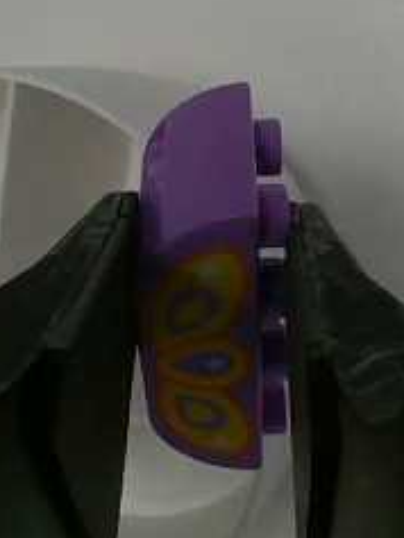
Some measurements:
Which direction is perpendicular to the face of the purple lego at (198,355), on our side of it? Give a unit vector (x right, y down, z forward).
x=-0.05, y=0.59, z=-0.81
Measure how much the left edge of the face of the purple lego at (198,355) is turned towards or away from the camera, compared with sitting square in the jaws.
0 deg
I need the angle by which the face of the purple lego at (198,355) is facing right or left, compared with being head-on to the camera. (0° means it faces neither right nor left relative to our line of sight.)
left by 4 deg
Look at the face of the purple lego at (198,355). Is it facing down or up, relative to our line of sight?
down
